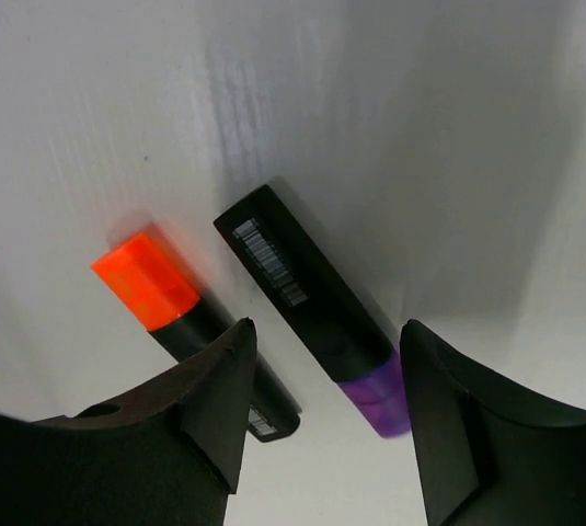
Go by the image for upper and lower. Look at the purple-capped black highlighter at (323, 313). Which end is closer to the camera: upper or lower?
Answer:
The upper end.
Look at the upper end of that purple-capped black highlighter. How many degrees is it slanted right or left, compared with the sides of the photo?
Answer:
35° left.
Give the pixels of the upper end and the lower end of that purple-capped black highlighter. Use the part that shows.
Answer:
(243, 198) and (407, 431)
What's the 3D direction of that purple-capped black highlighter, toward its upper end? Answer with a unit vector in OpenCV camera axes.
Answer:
[-0.56, -0.81, -0.18]
